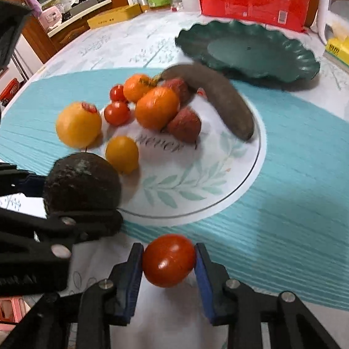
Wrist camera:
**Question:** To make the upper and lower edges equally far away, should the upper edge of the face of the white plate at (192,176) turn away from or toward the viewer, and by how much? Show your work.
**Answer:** Normal (right, down, forward): x=-0.15, y=-0.45, z=-0.88
Result: Turn it toward the viewer by 26 degrees.

